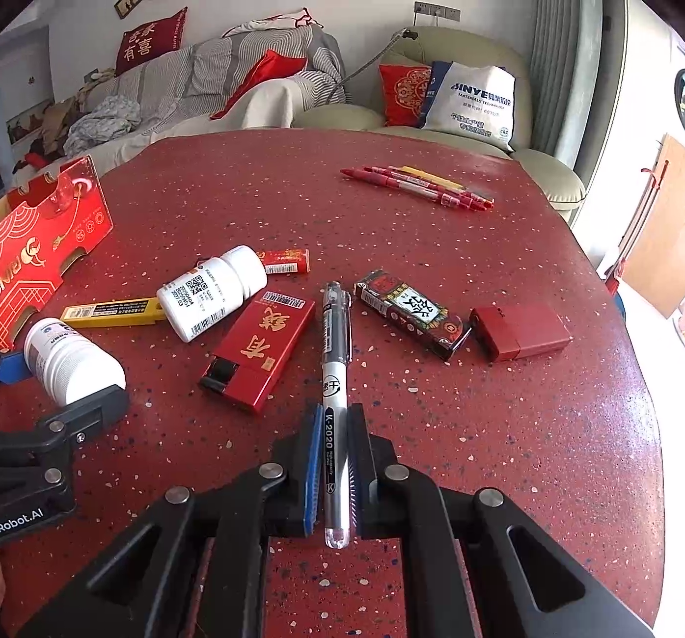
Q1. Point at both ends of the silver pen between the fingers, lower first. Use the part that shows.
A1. x=335, y=548 and x=334, y=281

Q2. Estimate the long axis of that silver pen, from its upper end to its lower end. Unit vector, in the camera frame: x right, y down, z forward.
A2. [0.02, 0.76, -0.65]

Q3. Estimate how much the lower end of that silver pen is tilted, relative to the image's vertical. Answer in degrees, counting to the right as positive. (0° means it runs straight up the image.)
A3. 0

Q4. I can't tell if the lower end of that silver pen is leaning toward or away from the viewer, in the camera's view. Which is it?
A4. Toward the viewer

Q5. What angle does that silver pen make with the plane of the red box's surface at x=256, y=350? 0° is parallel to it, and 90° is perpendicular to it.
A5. 1°

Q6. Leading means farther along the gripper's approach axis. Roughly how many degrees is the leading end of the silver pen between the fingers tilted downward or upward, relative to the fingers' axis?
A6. 37° upward

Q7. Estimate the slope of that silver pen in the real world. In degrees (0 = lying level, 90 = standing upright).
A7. 1°

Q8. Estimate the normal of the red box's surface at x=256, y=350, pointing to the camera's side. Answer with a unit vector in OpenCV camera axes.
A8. [0.04, -0.67, -0.74]

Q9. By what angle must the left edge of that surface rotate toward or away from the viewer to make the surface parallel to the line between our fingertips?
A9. Turn it 1° away from the viewer

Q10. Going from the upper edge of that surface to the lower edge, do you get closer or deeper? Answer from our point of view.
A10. Closer

